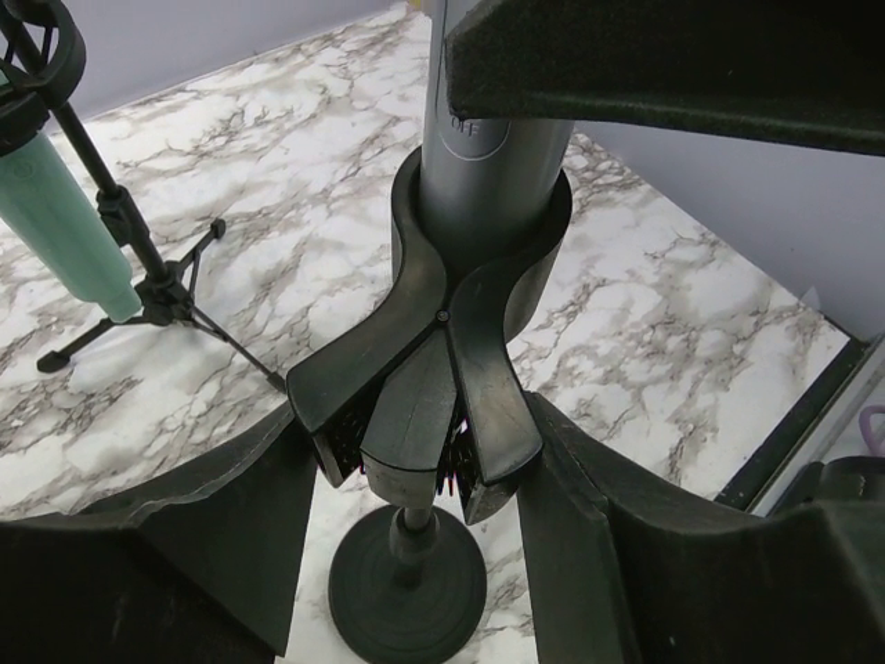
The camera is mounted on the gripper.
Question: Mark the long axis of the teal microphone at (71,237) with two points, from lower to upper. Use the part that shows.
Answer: (128,319) and (2,142)

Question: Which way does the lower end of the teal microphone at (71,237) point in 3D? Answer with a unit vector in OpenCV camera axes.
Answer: (-0.15, 0.48, 0.86)

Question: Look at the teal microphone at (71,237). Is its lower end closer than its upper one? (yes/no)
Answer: No.

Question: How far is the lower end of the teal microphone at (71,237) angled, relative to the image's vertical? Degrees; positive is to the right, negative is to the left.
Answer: 36

